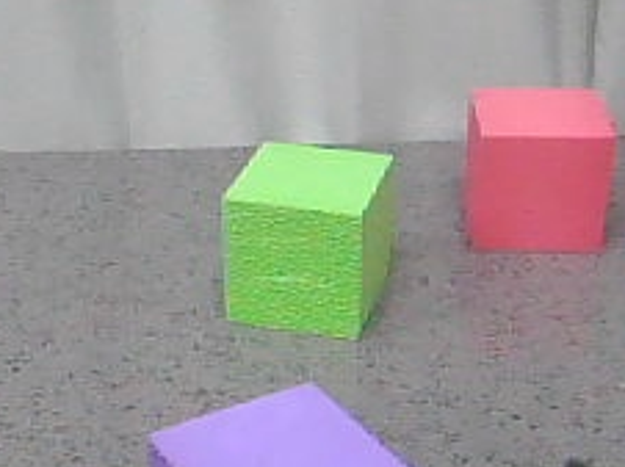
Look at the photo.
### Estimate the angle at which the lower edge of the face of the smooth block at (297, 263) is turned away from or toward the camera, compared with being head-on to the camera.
Away from the camera by 30 deg

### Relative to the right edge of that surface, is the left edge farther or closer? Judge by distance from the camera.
Farther

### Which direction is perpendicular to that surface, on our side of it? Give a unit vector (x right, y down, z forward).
x=-0.27, y=0.46, z=-0.85

